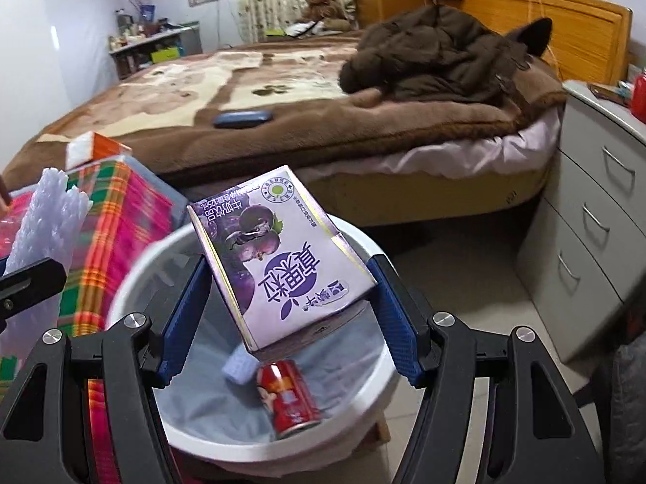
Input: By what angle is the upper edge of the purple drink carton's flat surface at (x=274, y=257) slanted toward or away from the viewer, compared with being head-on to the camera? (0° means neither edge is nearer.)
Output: 28 degrees away from the viewer
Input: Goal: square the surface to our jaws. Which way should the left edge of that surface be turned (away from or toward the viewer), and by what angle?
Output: Turn it 3 degrees toward the viewer
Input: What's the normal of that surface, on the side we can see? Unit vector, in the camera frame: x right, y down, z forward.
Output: x=0.06, y=-0.51, z=-0.86
